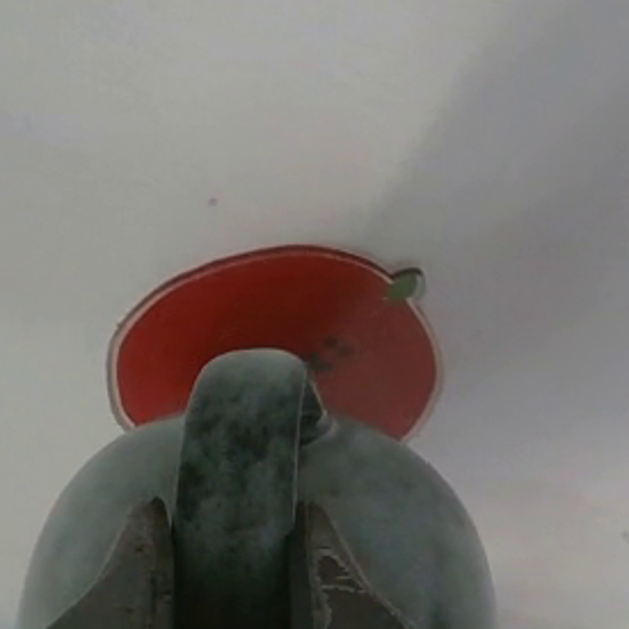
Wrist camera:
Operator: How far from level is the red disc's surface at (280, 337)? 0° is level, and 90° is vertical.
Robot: 1°
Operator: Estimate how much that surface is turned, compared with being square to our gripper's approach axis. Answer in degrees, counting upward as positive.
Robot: 0
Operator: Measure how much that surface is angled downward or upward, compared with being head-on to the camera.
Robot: Down by 47°
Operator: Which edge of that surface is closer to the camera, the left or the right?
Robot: Left
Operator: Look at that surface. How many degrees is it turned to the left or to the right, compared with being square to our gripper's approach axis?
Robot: Right by 5°
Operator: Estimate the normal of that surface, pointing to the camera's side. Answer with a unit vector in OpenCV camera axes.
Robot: (0.14, 0.71, -0.69)
